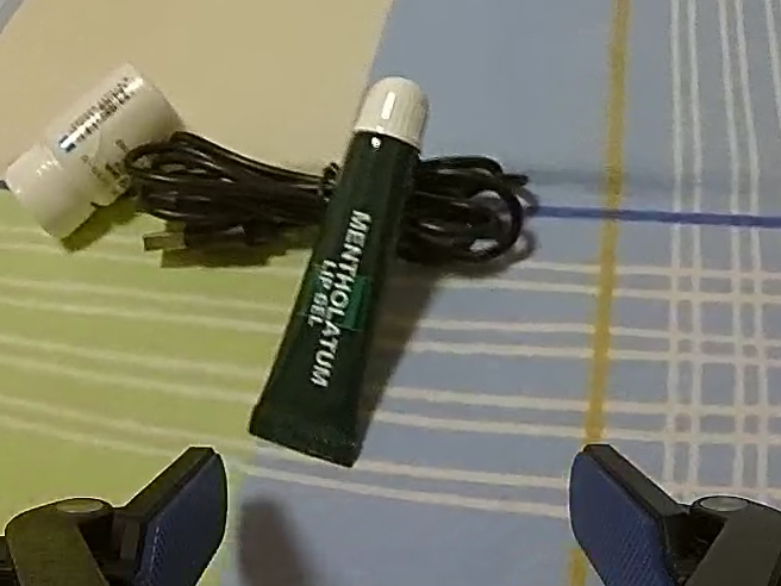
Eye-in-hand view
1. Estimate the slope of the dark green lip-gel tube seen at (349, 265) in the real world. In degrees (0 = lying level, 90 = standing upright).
23 deg
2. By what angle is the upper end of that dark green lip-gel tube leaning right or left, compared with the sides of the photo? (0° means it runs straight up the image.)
right by 15 deg
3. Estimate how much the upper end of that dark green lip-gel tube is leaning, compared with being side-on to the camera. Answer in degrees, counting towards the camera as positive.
-7
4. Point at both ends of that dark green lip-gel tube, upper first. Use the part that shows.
(399, 77) and (300, 452)
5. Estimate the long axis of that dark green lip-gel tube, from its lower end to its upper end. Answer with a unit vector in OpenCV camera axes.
x=0.25, y=-0.96, z=0.11
